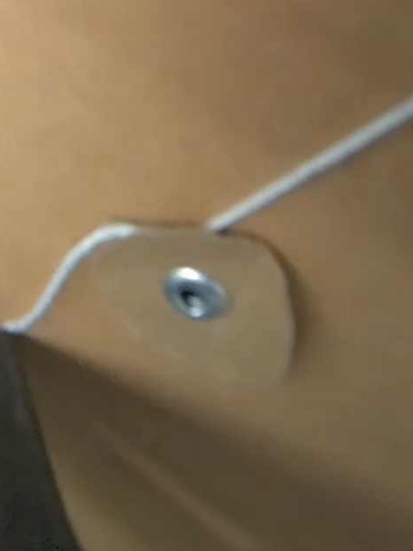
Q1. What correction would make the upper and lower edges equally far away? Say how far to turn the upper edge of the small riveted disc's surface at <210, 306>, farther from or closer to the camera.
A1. turn it 50 degrees farther from the camera

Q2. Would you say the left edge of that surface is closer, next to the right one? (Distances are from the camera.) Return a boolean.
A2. false

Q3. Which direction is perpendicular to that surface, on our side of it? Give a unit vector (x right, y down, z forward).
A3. (-0.11, 0.74, -0.66)

